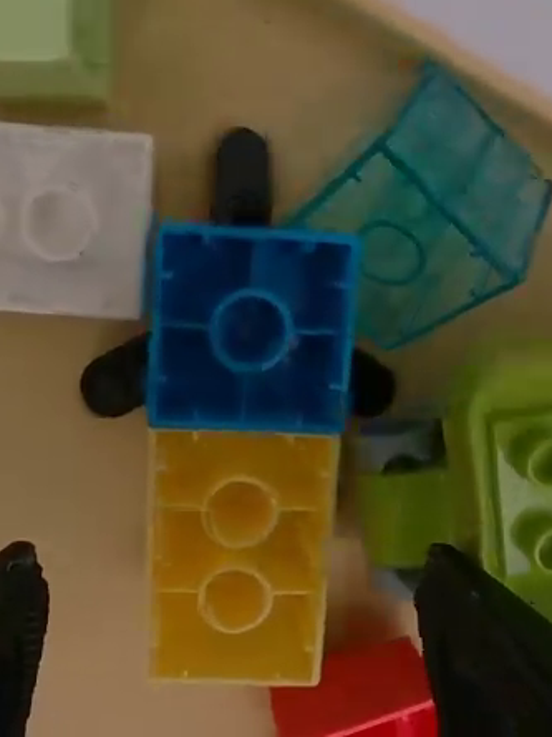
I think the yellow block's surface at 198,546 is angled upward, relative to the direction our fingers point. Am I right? Yep
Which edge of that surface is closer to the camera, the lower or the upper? Upper
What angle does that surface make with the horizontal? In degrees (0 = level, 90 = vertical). 4 degrees
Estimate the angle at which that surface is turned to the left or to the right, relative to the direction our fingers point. Right by 1 degree
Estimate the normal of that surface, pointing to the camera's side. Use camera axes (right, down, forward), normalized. x=0.08, y=0.24, z=-0.97
